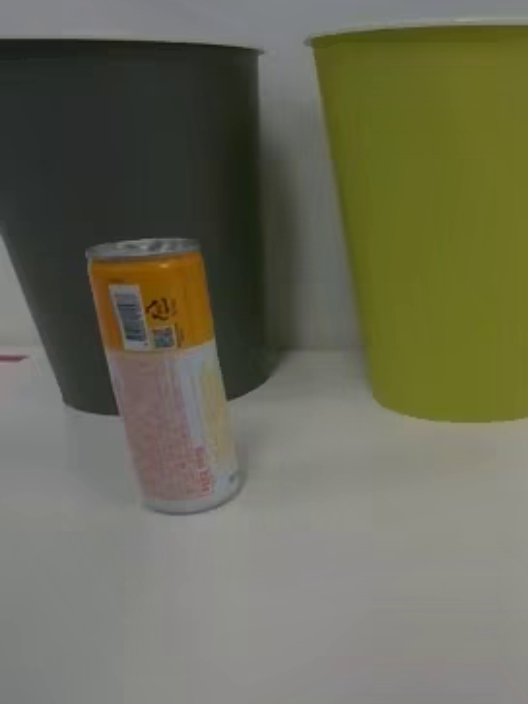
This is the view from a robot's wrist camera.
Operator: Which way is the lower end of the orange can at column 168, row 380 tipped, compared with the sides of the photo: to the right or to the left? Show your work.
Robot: Ends: lower column 192, row 511; upper column 143, row 239
Result: To the right.
